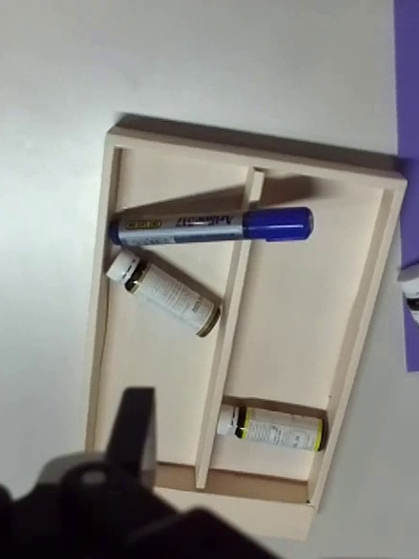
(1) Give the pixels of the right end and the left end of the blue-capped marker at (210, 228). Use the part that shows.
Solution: (312, 222) and (109, 234)
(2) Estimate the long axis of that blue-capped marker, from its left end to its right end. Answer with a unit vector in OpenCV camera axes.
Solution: [0.95, -0.03, -0.30]
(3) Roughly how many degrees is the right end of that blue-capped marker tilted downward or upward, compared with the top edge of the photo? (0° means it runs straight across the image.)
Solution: upward by 3 degrees
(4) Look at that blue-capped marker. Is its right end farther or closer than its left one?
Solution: closer
